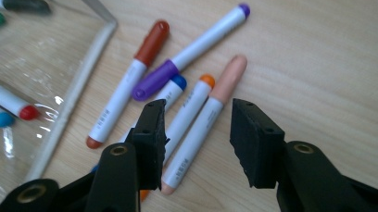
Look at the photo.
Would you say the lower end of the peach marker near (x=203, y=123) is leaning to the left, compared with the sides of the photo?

yes

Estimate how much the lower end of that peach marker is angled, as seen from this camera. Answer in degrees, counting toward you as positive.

3

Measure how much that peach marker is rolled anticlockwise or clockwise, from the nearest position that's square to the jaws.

33° clockwise

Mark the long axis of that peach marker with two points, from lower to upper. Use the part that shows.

(x=162, y=192) and (x=242, y=55)

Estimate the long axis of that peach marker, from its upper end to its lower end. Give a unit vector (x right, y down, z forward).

x=-0.51, y=0.86, z=-0.09

